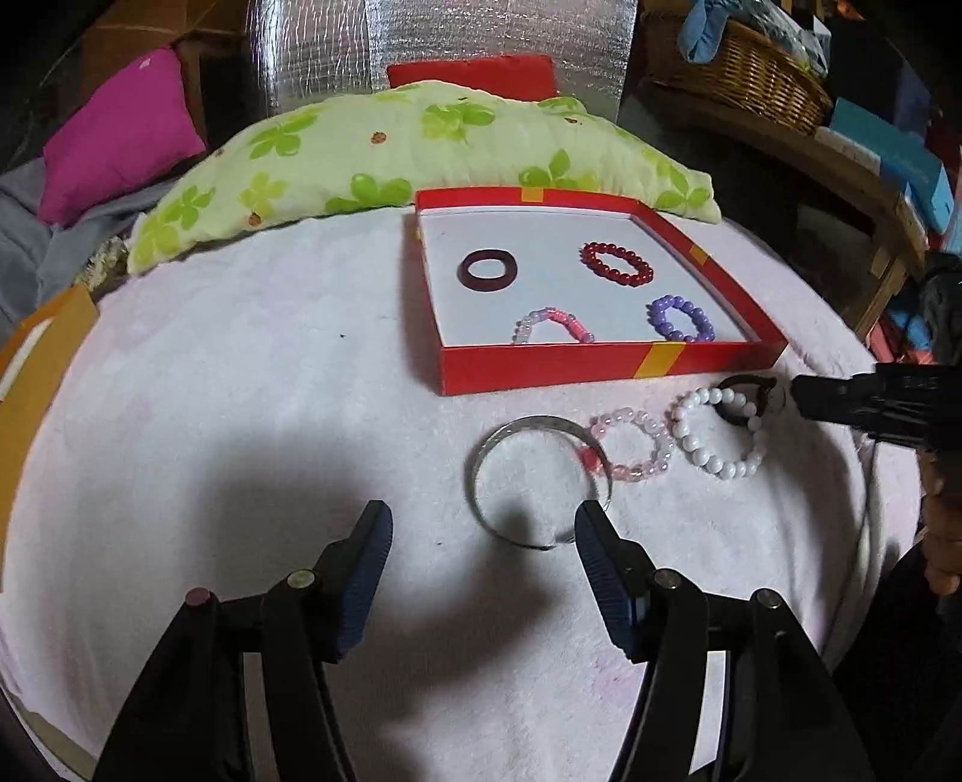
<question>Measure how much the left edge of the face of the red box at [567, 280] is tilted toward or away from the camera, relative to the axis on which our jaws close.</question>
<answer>toward by 2°</answer>
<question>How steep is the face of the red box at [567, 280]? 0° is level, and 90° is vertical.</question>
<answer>1°</answer>
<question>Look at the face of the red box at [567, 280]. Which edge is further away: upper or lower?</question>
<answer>upper</answer>
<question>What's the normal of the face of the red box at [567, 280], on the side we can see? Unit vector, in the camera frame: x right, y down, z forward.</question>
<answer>(0.05, -0.66, -0.75)</answer>
